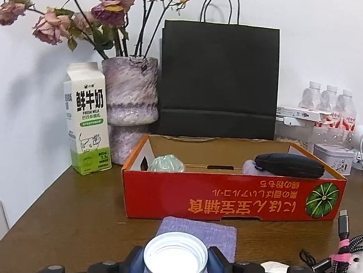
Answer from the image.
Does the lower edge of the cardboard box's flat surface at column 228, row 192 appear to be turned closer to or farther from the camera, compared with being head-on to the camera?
Farther.
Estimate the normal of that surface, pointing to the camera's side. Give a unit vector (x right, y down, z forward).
(0.00, 0.25, -0.97)
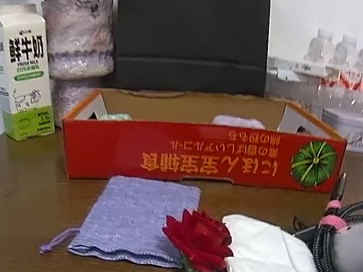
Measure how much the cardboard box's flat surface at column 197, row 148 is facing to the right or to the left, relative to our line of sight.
5 degrees right.
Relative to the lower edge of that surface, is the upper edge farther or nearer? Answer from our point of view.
Nearer.
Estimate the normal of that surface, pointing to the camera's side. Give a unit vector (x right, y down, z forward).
(0.04, 0.31, -0.95)
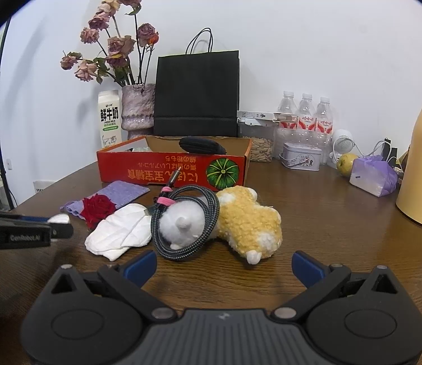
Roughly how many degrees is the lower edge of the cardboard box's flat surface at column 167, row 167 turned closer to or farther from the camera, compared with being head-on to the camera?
20 degrees farther.
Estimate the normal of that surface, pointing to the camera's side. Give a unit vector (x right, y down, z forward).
(-0.22, 0.38, -0.90)
